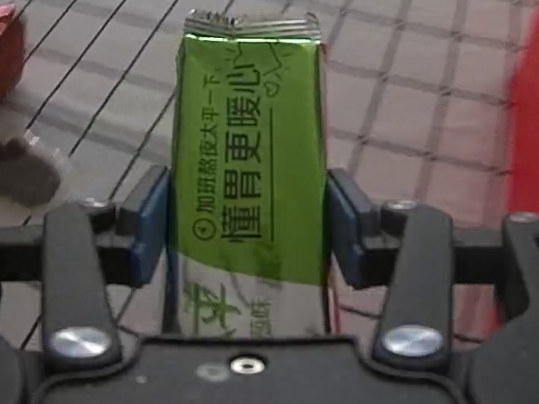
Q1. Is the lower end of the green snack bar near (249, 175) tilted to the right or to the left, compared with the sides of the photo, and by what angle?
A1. 0°

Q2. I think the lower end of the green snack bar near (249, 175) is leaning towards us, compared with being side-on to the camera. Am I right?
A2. yes

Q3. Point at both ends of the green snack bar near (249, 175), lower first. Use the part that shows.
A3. (250, 337) and (249, 12)

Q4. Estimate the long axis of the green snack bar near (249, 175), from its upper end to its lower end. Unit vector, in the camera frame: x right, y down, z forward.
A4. (0.02, 0.97, -0.23)

